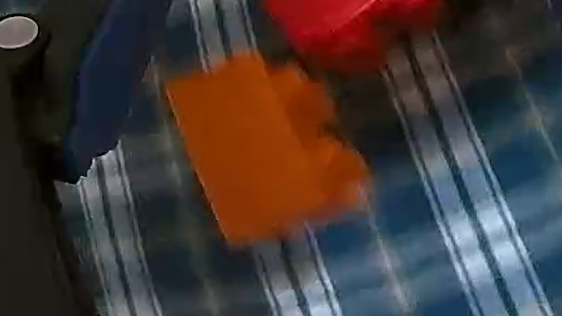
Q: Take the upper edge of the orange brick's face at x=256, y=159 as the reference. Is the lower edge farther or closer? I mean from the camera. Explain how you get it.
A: Normal (right, down, forward): [-0.32, -0.19, -0.93]
Result: closer
